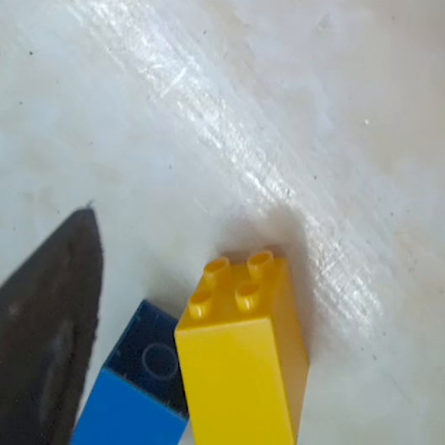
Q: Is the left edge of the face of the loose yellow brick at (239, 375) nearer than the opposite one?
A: Nope.
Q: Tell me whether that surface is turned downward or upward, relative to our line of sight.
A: Downward.
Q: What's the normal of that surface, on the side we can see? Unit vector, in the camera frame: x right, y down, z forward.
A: x=-0.25, y=0.44, z=-0.86
